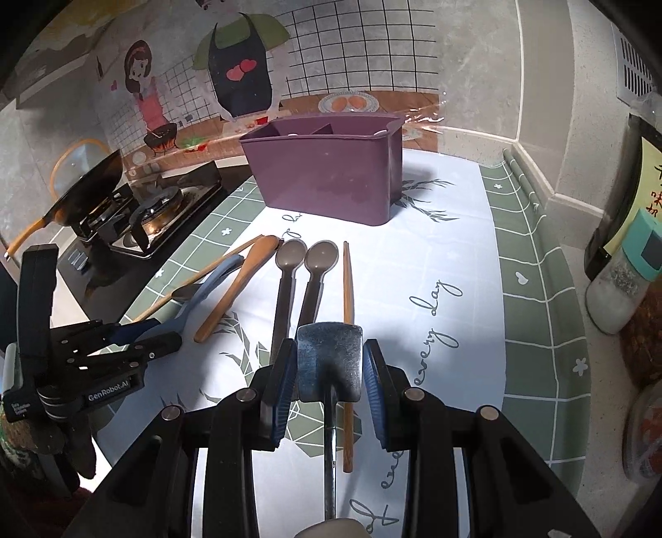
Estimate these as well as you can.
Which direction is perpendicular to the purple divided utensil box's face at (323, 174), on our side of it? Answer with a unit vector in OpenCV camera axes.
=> [-0.45, 0.71, -0.53]
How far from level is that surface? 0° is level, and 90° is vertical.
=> 87 degrees
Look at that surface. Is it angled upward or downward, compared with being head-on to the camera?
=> downward
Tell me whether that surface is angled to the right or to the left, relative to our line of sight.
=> to the left
